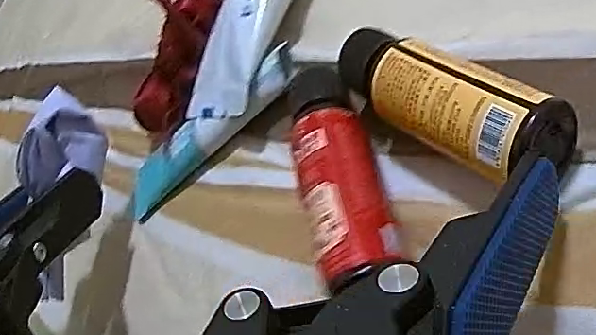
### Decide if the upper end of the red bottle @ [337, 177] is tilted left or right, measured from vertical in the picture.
Left.

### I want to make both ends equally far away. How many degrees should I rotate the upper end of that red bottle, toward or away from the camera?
Turn it 41° toward the camera.

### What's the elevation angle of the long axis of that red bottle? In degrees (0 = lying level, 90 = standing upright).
3°.

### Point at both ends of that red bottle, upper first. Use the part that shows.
[315, 67] and [368, 284]

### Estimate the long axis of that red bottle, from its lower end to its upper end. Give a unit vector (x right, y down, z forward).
(-0.12, -0.75, 0.65)

